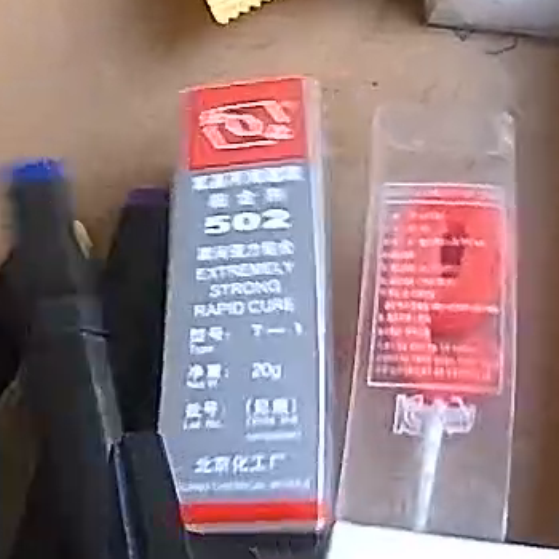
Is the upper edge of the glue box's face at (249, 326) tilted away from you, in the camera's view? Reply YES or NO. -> YES
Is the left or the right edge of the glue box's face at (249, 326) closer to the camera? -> right
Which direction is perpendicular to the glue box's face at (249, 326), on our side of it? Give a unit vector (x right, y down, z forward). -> (-0.18, -0.49, -0.85)
